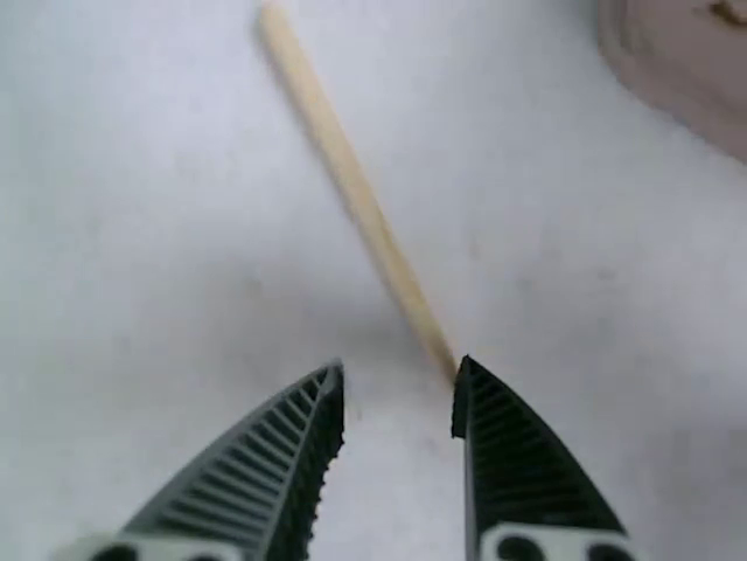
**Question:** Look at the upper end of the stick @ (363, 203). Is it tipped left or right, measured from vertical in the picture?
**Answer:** left

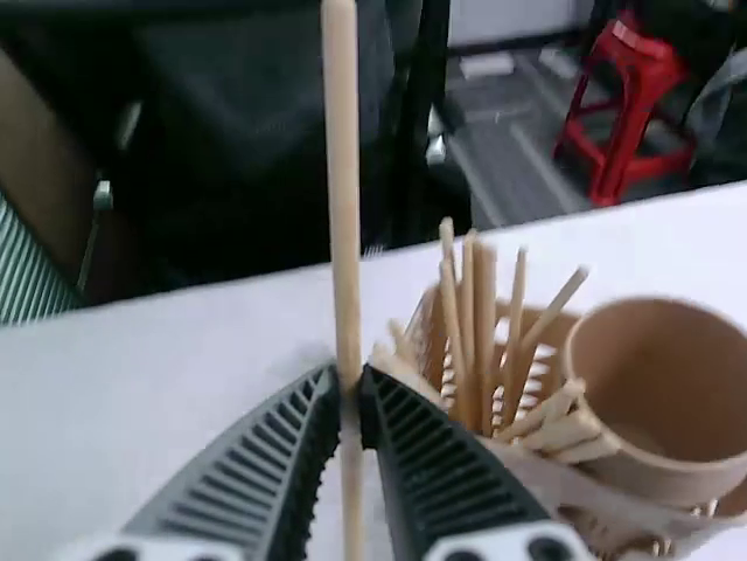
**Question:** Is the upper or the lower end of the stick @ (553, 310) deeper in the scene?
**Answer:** lower

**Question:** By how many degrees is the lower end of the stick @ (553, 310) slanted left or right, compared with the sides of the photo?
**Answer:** left by 38°

